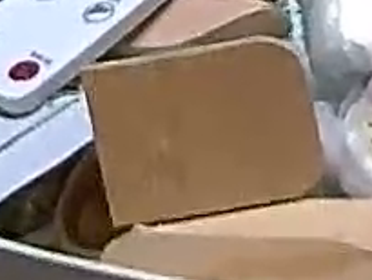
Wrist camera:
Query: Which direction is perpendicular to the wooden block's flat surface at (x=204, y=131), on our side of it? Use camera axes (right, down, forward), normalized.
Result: x=-0.08, y=0.19, z=-0.98
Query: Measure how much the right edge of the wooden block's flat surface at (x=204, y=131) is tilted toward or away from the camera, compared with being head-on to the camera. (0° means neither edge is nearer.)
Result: 4 degrees toward the camera
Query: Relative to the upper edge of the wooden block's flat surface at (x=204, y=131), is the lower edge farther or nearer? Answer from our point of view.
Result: farther
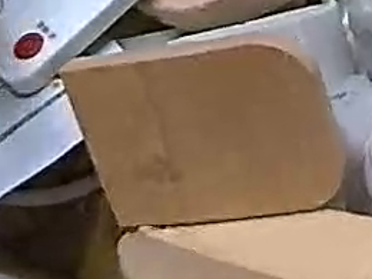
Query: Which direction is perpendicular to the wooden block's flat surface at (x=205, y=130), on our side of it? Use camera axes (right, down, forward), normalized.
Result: x=-0.27, y=0.46, z=-0.85
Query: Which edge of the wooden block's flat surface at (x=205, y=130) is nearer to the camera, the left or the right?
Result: the right edge
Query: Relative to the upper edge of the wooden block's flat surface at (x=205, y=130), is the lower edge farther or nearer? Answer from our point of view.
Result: farther
